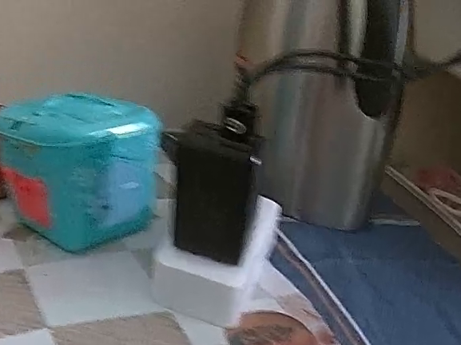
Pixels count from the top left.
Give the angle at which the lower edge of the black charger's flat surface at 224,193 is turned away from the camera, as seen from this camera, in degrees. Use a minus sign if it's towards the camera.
26
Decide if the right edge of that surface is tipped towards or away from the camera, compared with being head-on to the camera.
towards the camera
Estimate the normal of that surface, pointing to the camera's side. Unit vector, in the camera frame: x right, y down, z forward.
x=-0.15, y=0.39, z=-0.91
